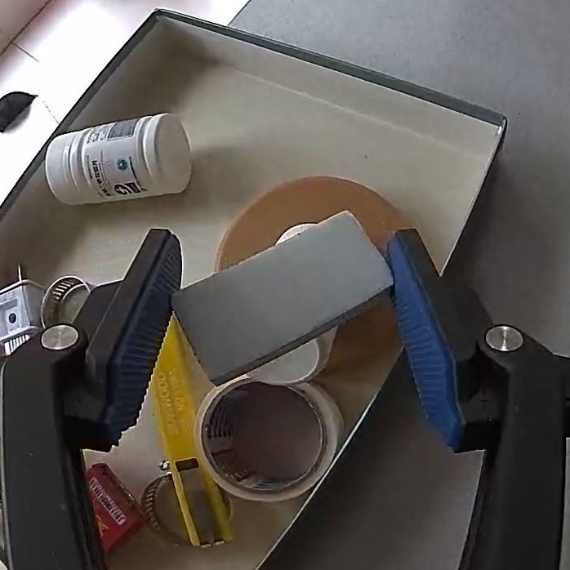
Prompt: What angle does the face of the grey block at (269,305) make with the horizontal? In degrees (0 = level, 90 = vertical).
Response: 16°

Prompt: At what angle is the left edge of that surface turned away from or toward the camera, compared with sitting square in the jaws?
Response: away by 2°

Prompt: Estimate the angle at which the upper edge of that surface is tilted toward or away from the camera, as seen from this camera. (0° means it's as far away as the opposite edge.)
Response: away by 24°

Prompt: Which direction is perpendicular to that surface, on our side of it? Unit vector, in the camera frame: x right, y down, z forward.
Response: x=-0.03, y=-0.44, z=-0.90

